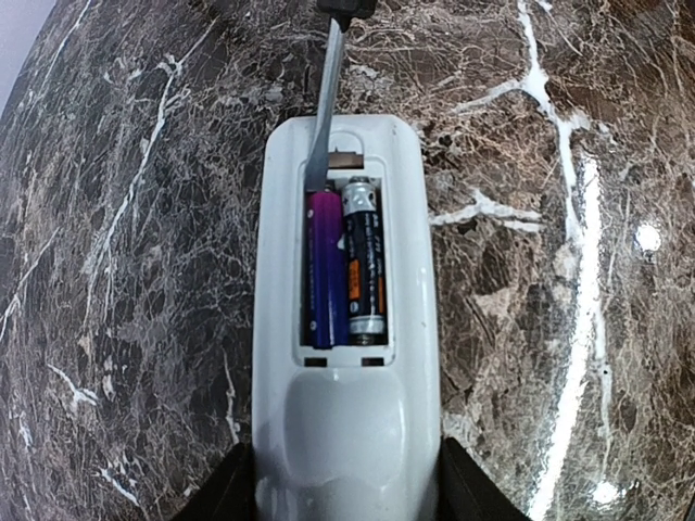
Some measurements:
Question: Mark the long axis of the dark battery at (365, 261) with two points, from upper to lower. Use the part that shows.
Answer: (361, 178) and (369, 345)

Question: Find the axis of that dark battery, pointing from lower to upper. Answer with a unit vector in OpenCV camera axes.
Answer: [-0.03, -0.96, 0.29]

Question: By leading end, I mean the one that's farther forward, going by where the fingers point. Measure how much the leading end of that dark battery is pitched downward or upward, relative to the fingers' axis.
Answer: up by 50 degrees

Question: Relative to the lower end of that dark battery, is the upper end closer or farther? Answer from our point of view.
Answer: farther

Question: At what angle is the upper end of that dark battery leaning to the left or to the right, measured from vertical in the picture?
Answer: left by 3 degrees

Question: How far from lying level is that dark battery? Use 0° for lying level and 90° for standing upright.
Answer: 8 degrees

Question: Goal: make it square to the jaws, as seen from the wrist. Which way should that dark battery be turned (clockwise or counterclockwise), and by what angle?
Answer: turn it CW by 1 degree

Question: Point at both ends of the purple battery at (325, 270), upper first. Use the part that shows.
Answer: (322, 192) and (329, 347)

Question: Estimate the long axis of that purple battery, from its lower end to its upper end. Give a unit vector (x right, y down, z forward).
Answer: [-0.06, -0.96, 0.29]

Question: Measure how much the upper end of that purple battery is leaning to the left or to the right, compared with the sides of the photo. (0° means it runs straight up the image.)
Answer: left by 3 degrees

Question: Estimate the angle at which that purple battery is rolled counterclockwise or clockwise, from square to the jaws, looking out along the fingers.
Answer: CCW by 3 degrees

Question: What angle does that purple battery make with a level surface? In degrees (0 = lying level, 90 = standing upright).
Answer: 7 degrees

